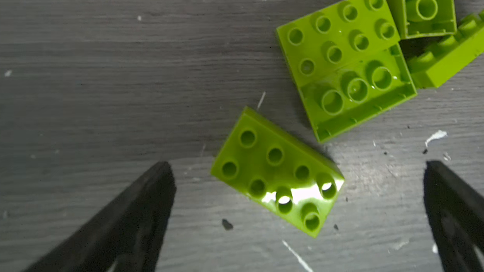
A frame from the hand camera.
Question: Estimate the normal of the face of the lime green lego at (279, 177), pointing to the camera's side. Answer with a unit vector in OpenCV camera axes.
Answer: [-0.03, 0.26, -0.96]

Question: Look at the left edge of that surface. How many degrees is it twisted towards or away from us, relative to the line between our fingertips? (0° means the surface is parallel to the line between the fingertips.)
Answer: towards by 9 deg

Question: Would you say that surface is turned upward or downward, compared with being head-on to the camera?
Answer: down

